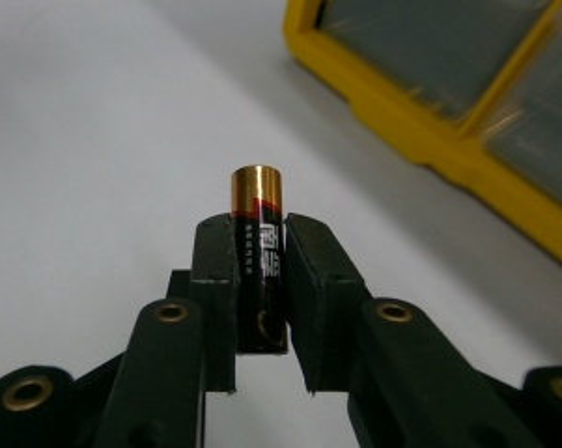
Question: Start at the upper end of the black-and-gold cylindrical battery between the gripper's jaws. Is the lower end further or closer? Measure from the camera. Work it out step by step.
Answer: Ends: lower (262, 353); upper (255, 166)
Axis, upper to lower (right, down, forward): (0.05, 0.97, -0.24)
Result: closer

